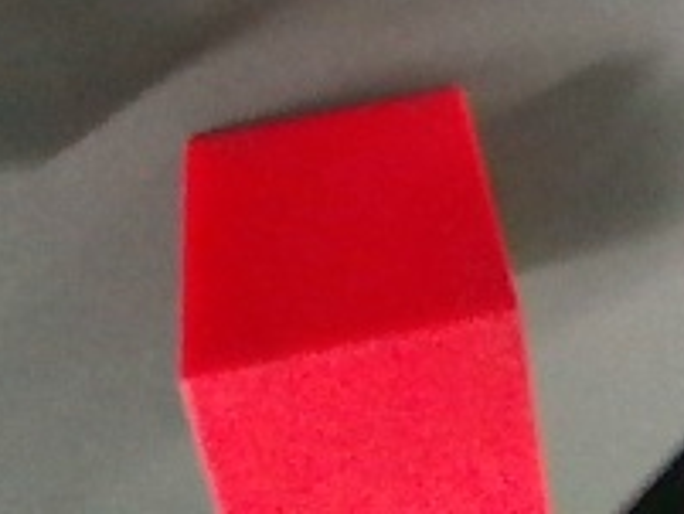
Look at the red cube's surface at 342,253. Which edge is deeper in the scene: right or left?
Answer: the left edge
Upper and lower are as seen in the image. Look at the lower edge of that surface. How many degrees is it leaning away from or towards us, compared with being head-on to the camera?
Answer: towards us by 45°
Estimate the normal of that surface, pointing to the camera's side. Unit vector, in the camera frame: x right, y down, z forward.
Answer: x=-0.18, y=-0.69, z=-0.70
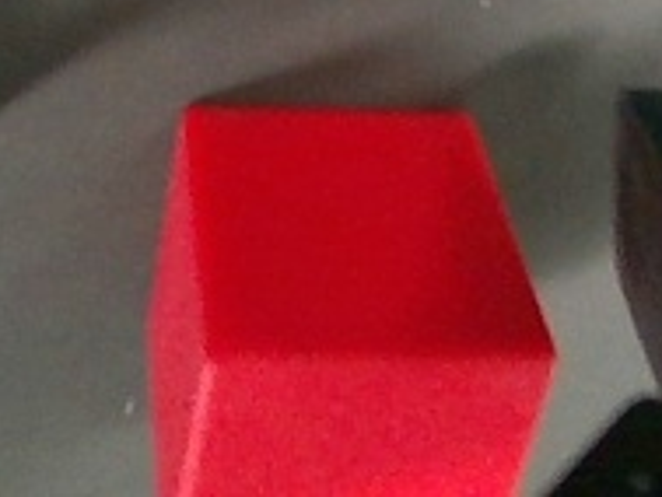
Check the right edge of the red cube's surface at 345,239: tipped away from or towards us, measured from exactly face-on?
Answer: away from us
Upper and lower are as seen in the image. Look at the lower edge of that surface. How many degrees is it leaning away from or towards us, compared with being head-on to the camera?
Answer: towards us by 44°
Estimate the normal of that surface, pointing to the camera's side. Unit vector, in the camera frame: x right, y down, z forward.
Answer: x=0.14, y=-0.69, z=-0.71
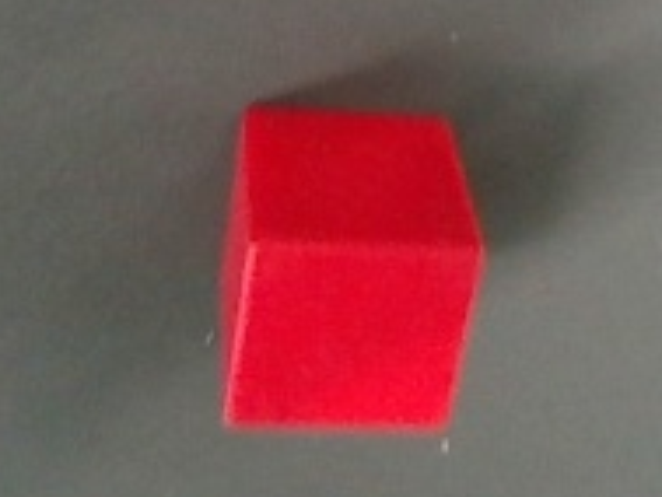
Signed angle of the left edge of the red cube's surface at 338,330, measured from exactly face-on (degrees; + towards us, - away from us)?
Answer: 7
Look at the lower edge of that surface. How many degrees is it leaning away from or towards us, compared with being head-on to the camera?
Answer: away from us by 42°
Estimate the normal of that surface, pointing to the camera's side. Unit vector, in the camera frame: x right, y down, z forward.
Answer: x=0.09, y=0.62, z=-0.78
